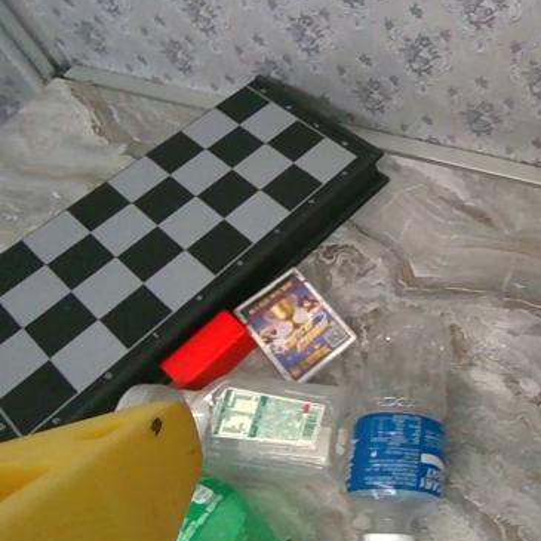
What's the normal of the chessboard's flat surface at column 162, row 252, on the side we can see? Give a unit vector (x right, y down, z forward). (-0.29, -0.50, -0.81)
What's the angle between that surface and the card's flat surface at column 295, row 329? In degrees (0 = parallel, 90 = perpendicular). 1 deg
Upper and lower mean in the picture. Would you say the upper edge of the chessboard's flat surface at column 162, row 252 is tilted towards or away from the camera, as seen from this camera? away
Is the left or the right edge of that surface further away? left
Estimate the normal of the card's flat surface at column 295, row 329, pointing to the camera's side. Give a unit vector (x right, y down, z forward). (-0.28, -0.50, -0.82)
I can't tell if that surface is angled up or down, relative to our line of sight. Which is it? up
